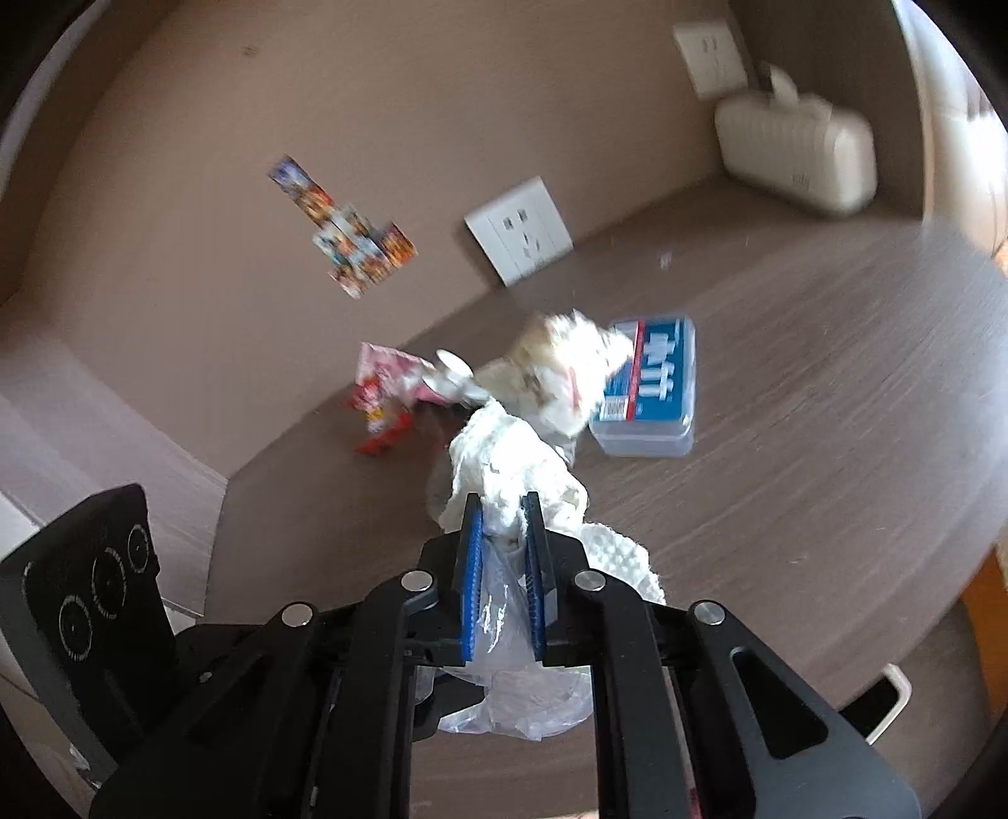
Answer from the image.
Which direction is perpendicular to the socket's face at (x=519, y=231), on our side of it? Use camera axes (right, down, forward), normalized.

x=0.25, y=0.65, z=-0.72

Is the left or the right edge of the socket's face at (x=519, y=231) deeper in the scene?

right

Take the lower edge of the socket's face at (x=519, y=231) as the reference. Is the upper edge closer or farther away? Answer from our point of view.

closer

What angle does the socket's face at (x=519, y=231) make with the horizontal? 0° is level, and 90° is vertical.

89°

